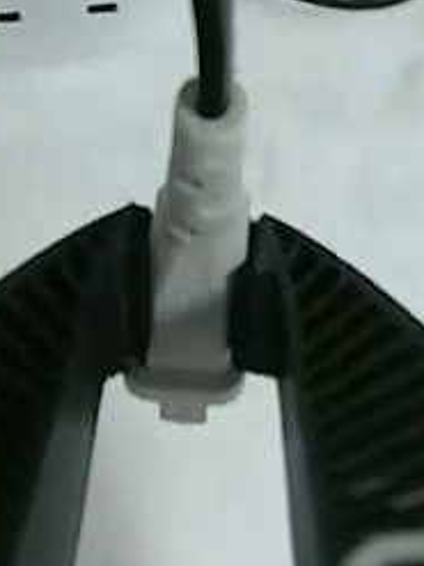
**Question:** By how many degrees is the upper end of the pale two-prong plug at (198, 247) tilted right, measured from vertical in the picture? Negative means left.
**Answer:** 5

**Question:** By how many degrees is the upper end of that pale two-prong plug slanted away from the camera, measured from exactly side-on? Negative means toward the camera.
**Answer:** -35

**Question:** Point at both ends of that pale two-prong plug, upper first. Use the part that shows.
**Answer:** (214, 80) and (182, 422)

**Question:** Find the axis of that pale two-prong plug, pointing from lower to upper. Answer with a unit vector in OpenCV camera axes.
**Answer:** x=0.08, y=-0.81, z=-0.59

